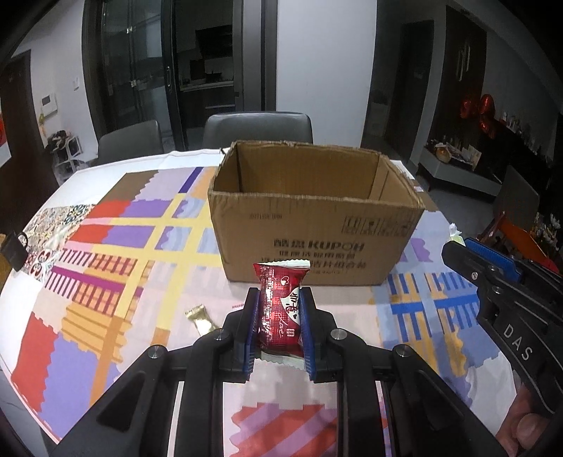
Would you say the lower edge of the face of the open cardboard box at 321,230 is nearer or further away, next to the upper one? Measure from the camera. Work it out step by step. Normal (right, down, forward): x=-0.04, y=0.69, z=-0.73
Result: further away
